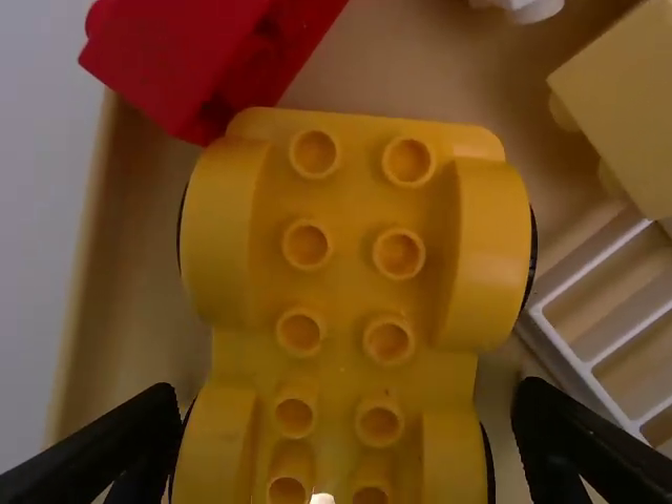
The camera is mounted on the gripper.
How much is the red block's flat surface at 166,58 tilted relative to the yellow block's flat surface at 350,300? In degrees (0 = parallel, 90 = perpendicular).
2 deg
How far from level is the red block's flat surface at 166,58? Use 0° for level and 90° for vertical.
2 deg
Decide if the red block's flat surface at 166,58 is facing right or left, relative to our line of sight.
left
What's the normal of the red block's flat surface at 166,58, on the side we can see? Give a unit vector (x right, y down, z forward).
(-0.10, 0.15, -0.98)
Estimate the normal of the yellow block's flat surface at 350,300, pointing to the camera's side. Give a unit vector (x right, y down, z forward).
(-0.11, 0.11, -0.99)
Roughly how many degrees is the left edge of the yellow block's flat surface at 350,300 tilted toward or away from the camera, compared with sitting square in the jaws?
5 deg away
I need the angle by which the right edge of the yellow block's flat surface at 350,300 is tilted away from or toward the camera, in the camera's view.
5 deg toward
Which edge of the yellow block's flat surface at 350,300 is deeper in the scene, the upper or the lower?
lower
